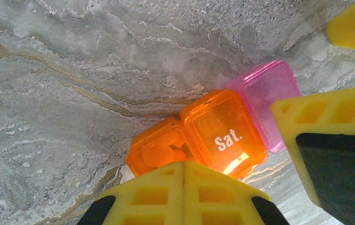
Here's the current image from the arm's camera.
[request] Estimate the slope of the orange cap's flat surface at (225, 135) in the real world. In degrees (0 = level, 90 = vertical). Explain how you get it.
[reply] Normal (right, down, forward): x=0.23, y=0.06, z=-0.97
Up: x=0.17, y=0.16, z=-0.97
Result: 7°
